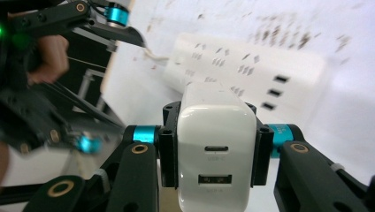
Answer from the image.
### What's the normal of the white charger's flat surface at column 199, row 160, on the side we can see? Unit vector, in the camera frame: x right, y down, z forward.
(-0.01, 0.33, -0.94)

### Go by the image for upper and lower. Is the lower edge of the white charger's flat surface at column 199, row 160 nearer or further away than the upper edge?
Further away.

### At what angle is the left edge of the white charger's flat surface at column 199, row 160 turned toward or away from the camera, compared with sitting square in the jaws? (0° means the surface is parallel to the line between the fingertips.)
Away by 1°.

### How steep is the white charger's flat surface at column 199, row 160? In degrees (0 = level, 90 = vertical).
54°.

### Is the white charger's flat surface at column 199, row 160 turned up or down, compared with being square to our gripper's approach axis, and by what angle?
Down by 2°.

